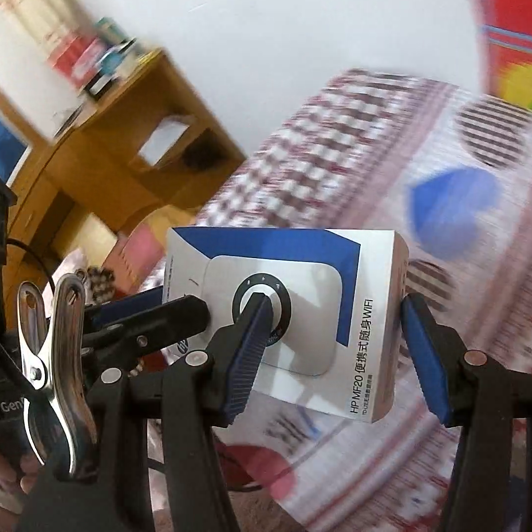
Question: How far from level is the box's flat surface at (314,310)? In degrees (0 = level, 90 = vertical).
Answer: 17°

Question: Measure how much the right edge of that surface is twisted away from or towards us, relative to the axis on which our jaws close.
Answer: 24° towards

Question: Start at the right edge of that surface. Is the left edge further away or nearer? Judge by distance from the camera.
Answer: further away

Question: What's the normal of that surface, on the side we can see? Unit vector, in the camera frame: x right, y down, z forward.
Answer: [-0.60, -0.08, -0.80]

